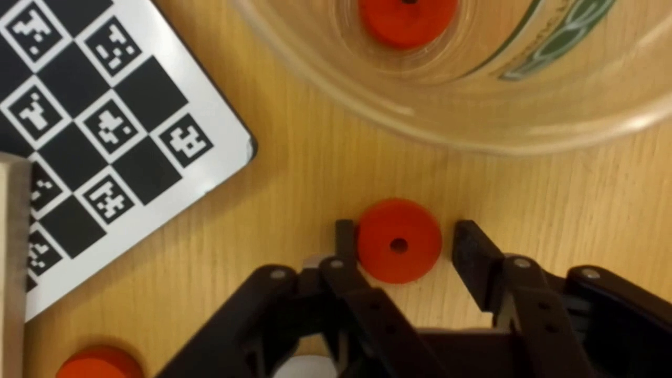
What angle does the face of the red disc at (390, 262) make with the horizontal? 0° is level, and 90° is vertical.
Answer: 2 degrees
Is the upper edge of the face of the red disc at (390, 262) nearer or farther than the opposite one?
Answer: nearer
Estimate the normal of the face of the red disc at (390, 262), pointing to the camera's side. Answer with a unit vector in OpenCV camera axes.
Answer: (0.03, 0.17, -0.98)
